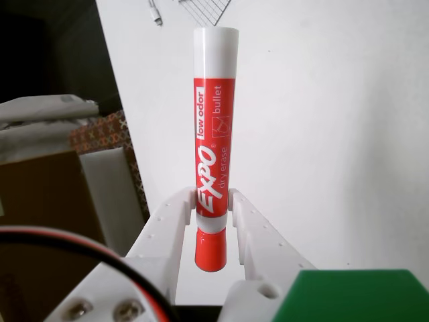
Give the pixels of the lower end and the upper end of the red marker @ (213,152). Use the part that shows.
(211,271) and (215,27)
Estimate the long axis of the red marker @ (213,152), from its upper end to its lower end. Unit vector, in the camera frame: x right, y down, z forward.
x=-0.02, y=0.92, z=0.39
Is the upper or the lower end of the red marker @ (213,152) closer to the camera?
The upper end
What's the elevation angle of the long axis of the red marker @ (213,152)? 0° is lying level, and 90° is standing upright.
4°
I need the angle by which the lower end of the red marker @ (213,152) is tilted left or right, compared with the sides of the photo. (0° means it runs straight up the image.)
Left by 1°
